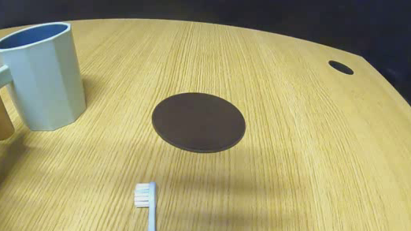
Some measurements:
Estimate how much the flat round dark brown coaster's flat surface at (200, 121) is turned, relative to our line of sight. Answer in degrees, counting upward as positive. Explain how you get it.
Normal (right, down, forward): x=0.14, y=-0.76, z=-0.63
Result: 48
